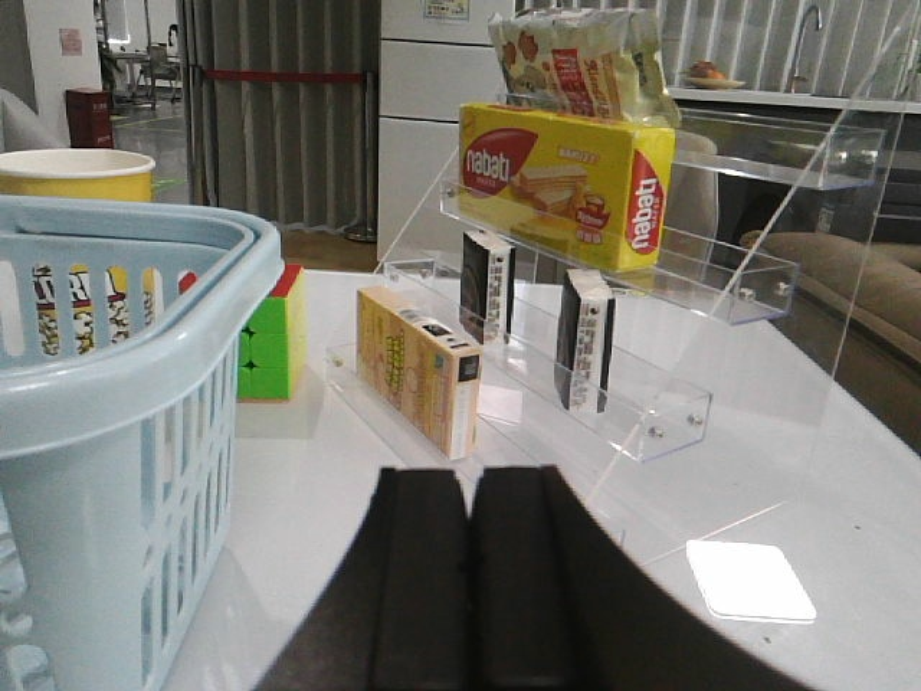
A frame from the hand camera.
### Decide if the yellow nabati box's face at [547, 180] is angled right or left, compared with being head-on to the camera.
Left.

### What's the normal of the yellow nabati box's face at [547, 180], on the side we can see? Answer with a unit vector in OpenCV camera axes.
[-0.83, 0.19, -0.52]

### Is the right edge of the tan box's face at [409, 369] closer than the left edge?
Yes.

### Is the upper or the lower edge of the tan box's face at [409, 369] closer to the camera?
The upper edge.

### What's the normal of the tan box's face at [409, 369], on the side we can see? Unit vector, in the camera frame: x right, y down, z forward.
[-0.84, 0.14, -0.53]

